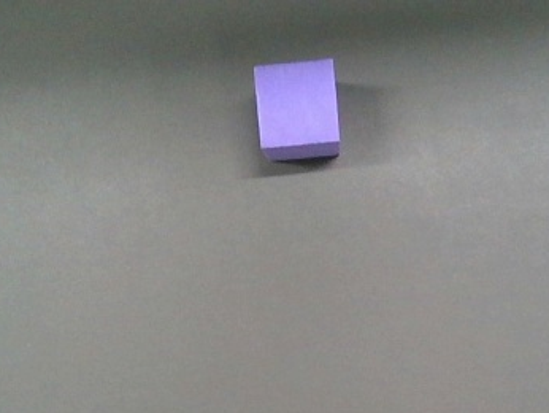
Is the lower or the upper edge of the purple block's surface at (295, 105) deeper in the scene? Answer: upper
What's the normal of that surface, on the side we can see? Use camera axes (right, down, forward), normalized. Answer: [-0.04, -0.12, -0.99]
